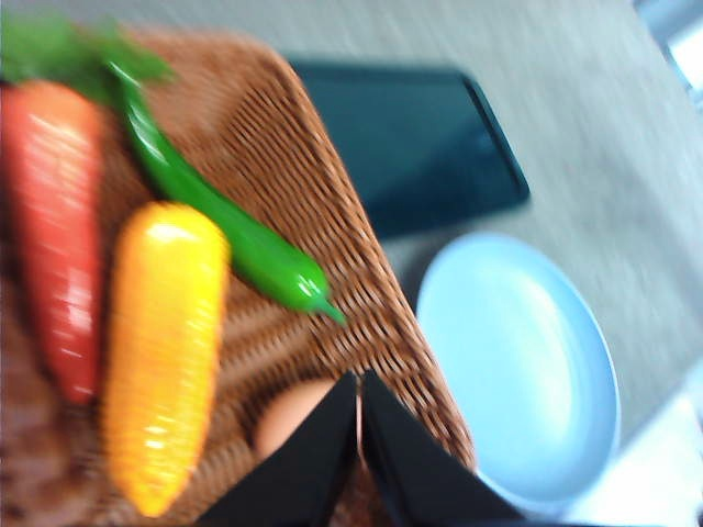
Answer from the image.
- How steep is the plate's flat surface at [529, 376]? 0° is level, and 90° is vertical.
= 1°.
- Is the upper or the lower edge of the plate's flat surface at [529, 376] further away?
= The upper edge.
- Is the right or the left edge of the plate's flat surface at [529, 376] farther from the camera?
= The right edge.
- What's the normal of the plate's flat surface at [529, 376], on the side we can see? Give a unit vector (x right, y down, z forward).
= x=0.47, y=-0.37, z=-0.80
